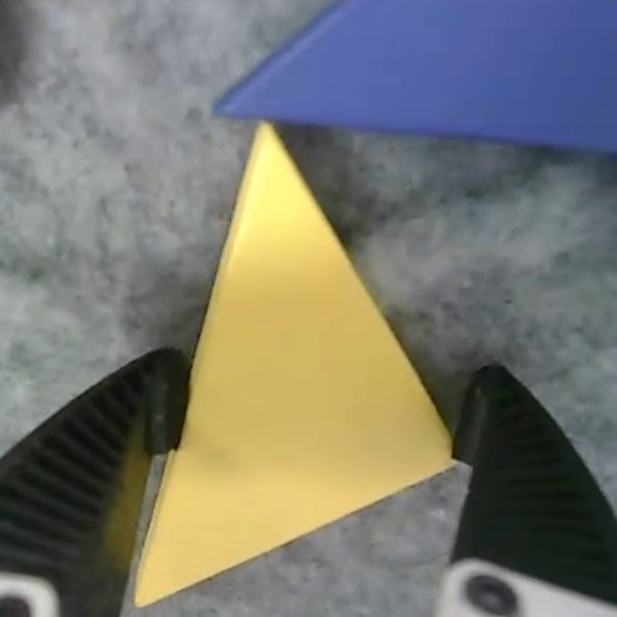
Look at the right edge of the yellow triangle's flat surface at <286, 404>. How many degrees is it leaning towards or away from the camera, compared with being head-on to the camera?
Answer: 5° away
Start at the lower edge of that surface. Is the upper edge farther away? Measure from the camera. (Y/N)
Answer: N
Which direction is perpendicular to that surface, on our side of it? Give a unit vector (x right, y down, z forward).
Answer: [0.11, 0.49, -0.87]
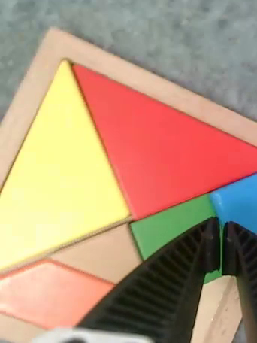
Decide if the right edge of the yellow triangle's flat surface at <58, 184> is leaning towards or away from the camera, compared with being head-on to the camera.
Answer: Towards
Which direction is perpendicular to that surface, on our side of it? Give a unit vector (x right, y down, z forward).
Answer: [-0.18, -0.02, -0.98]
